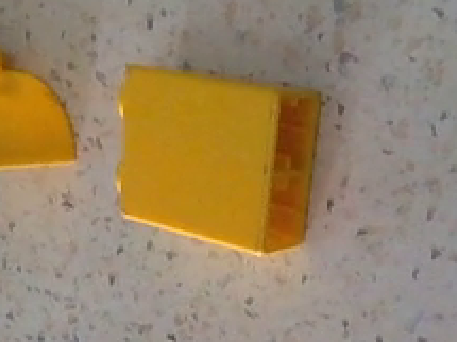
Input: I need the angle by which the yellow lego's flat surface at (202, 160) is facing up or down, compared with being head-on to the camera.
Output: Down by 3°
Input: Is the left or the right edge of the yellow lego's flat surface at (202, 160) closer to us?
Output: The right edge
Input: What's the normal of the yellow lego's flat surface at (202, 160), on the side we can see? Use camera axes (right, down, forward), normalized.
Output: [-0.61, 0.05, -0.79]
